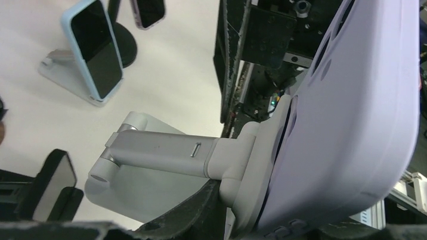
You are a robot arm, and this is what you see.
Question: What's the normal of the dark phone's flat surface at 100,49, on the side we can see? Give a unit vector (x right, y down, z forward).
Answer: (0.94, 0.30, -0.17)

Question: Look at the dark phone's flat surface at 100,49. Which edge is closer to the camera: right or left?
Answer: Left.

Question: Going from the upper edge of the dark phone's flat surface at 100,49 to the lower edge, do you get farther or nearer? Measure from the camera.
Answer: Farther.

